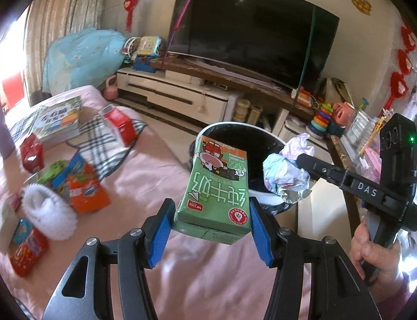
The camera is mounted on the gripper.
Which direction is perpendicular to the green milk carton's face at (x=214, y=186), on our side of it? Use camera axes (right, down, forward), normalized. (0.34, -0.66, -0.67)
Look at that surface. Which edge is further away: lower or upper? the upper edge
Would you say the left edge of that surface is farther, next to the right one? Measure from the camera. no
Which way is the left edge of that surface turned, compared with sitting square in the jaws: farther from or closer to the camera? closer
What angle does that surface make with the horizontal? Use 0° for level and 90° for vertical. 10 degrees
